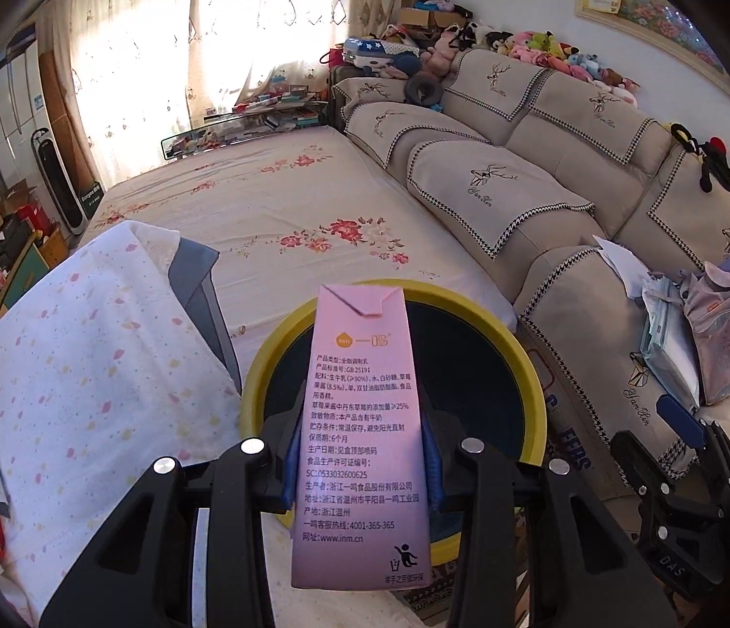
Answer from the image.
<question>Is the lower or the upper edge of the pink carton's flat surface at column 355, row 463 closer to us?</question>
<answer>lower</answer>
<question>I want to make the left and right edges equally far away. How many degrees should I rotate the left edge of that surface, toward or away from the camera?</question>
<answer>turn it toward the camera by 1°</answer>
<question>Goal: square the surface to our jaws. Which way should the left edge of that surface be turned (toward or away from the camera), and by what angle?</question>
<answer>turn it toward the camera by 1°</answer>
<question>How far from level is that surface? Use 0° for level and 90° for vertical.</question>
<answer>3°</answer>
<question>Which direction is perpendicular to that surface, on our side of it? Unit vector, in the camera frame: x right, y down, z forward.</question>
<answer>x=0.01, y=-0.63, z=-0.78</answer>
